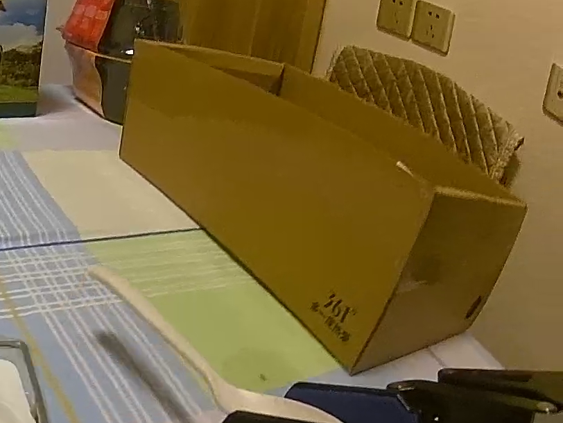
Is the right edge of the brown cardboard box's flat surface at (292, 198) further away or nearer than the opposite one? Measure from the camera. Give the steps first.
Normal (right, down, forward): x=-0.69, y=0.05, z=-0.72
Result: Nearer
